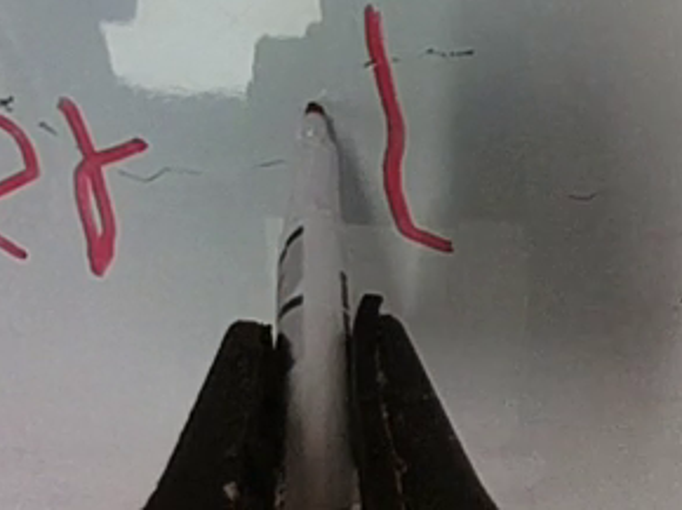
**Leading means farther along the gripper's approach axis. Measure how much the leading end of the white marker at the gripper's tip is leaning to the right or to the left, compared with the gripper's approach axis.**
1 degree right

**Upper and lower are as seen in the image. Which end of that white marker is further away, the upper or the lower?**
upper

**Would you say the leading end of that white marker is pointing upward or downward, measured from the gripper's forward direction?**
down

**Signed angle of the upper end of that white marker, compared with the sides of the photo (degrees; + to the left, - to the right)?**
0

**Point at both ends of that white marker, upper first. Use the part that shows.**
[318, 104] and [316, 509]

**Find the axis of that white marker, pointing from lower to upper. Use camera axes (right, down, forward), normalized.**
[-0.02, -0.54, 0.84]

